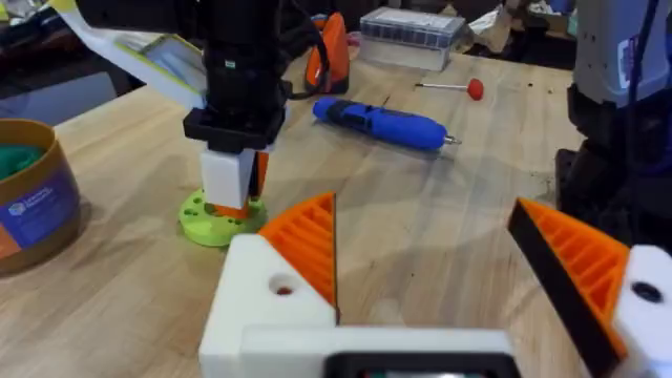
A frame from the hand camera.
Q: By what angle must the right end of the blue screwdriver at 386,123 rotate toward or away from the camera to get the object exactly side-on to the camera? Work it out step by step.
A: Ends: right 460,144; left 314,103
Axis, left to right (right, down, forward): [0.87, 0.32, -0.38]
Result: turn it 19° away from the camera
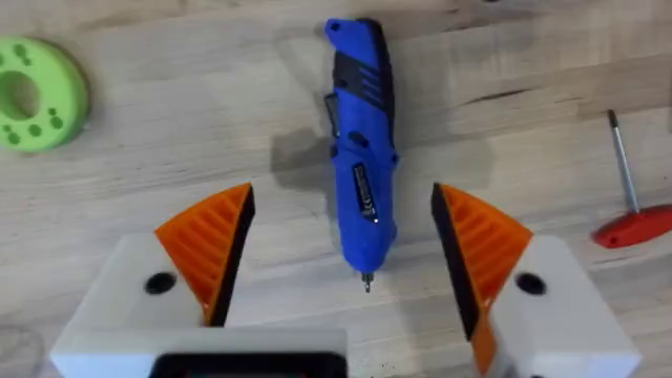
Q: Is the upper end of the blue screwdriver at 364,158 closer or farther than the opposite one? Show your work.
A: Ends: upper 359,17; lower 368,292
Axis, lower to upper (right, down, forward): [-0.05, -0.98, -0.20]
Result: closer
